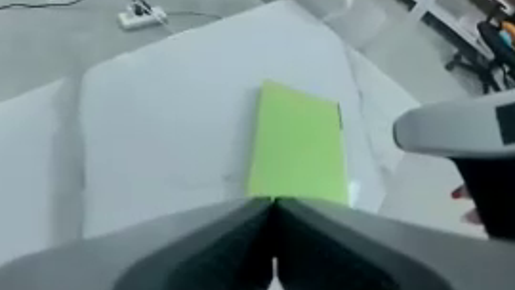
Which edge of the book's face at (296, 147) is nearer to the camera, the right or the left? left
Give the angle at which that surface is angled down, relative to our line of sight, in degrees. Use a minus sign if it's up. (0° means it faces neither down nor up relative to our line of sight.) -32
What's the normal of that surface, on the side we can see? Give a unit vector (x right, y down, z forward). [0.33, -0.48, -0.82]
